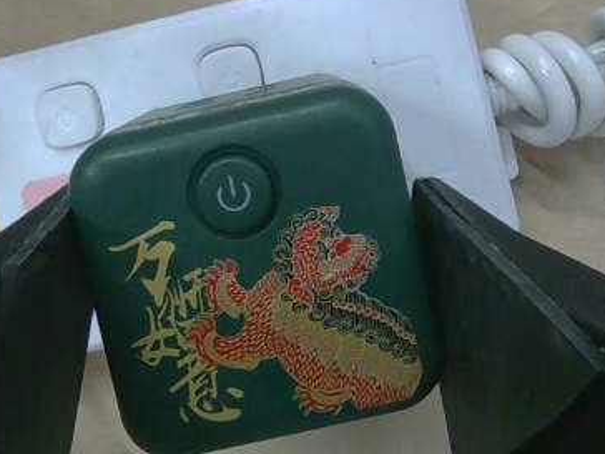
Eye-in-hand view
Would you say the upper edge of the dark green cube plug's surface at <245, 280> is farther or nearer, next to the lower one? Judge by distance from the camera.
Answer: Nearer.
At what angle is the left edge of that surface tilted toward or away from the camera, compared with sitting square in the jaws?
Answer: 0°.
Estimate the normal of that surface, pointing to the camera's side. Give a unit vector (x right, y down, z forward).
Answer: x=0.05, y=0.18, z=-0.98
